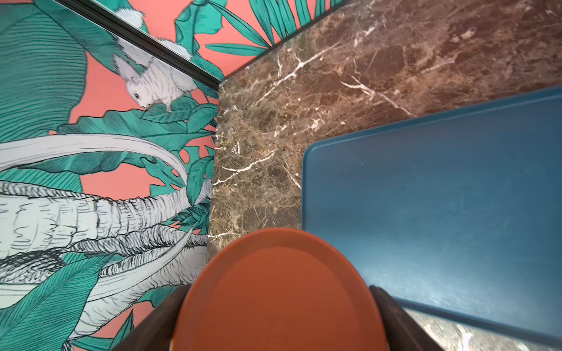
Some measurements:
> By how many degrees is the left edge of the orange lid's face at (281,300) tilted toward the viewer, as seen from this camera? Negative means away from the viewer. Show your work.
Normal (right, down, forward): (-0.04, -0.44, -0.90)
Result: -2
